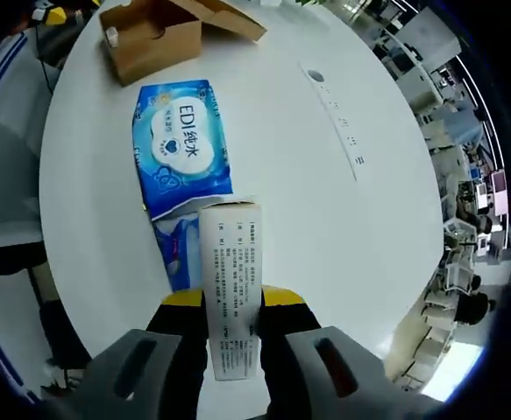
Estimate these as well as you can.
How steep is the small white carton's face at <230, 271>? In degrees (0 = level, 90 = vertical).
5 degrees
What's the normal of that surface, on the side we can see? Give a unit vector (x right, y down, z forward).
x=0.23, y=-0.04, z=-0.97
